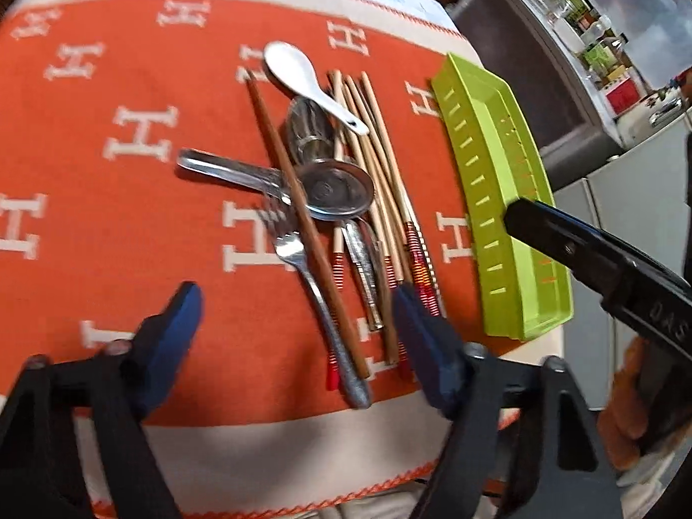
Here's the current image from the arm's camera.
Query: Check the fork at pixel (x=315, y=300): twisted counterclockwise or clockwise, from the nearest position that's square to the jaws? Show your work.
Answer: Ends: upper (x=266, y=190); lower (x=366, y=408)
Axis, lower to upper (right, down, forward): (-0.43, -0.90, 0.05)
Fingers: (-0.17, -0.42, 0.89)
Result: counterclockwise
